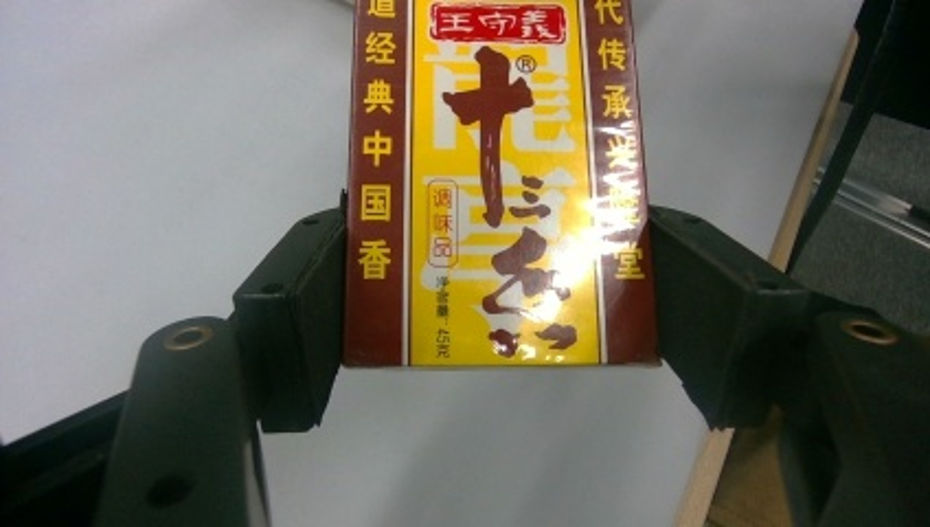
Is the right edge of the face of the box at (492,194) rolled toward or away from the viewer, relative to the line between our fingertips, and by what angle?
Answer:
Away by 3°.
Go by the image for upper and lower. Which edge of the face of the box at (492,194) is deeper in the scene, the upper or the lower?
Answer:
Upper.
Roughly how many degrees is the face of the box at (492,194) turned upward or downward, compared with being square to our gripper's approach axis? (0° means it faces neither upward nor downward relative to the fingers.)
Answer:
Up by 27°.
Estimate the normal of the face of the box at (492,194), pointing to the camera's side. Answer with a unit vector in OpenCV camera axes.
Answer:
x=0.05, y=-0.17, z=-0.98
